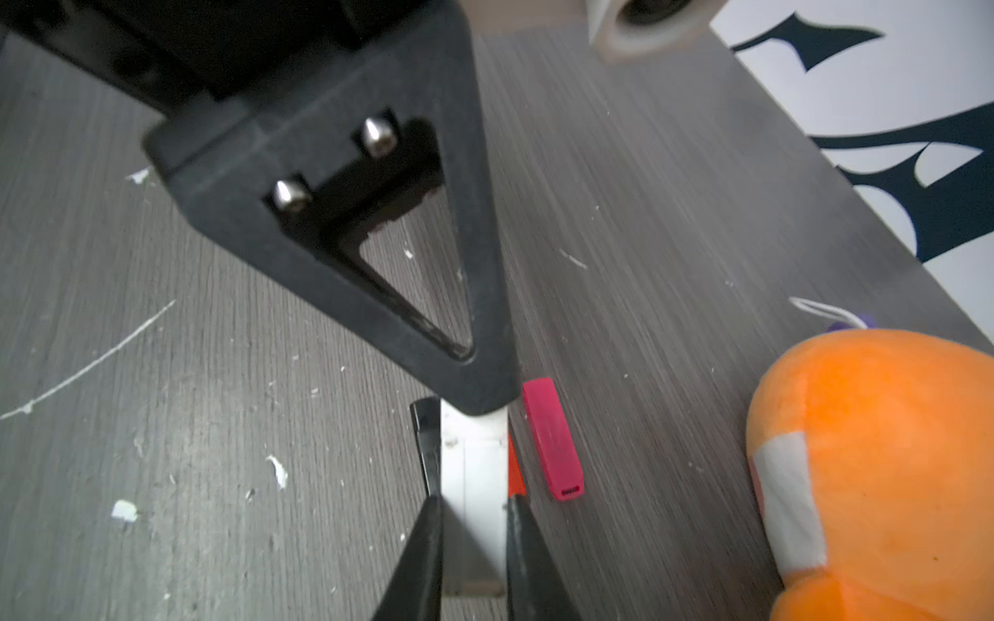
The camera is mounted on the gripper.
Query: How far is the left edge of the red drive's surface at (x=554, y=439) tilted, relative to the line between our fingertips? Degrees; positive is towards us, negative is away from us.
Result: 7
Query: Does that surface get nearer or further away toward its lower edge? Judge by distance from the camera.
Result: nearer
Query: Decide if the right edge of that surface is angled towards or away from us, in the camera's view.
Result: away from us
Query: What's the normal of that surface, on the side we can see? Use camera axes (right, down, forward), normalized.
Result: x=0.17, y=-0.49, z=-0.86
